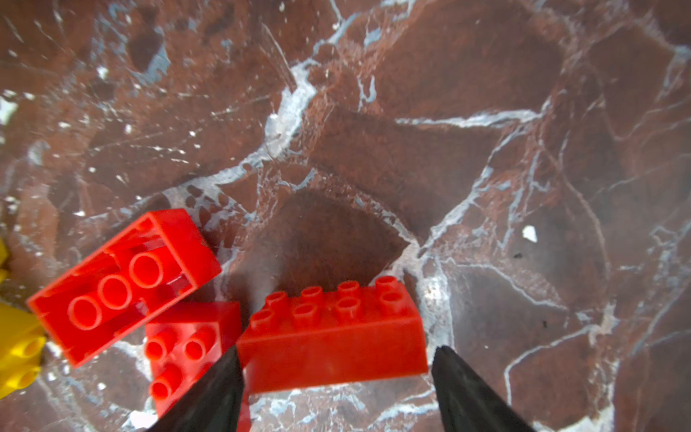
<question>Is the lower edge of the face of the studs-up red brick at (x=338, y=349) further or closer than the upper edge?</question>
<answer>further</answer>
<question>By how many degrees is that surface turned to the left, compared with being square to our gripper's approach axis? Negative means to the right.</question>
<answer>3</answer>
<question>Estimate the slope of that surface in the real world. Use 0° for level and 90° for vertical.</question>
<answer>1°</answer>
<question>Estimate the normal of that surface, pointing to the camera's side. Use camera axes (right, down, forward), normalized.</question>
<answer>x=-0.01, y=0.10, z=-0.99</answer>
